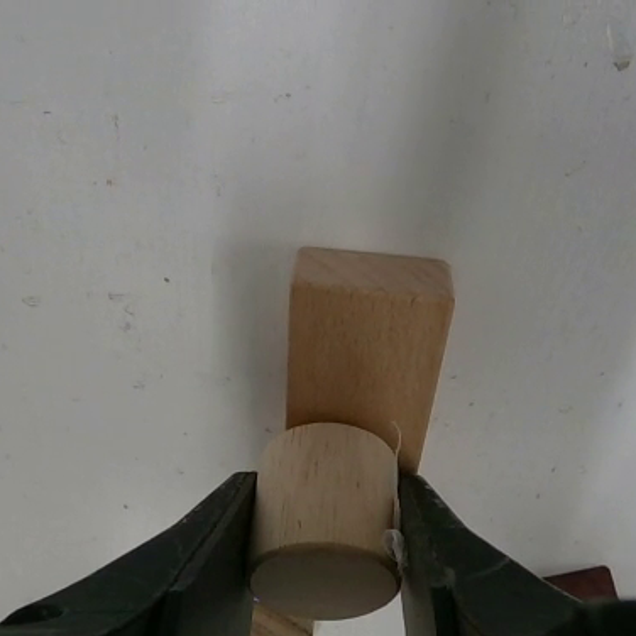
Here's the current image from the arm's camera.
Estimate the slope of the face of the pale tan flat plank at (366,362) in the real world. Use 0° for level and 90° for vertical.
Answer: 1°
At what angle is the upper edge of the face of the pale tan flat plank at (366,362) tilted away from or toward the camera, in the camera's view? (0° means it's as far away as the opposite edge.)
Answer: 36° toward
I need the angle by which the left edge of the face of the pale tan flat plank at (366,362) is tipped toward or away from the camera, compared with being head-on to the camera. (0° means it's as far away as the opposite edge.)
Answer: 2° away
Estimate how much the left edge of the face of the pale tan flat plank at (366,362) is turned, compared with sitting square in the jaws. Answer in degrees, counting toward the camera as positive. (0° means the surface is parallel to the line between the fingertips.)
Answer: -2
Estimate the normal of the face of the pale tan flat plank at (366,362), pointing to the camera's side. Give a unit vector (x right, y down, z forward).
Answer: [-0.08, 0.53, -0.84]
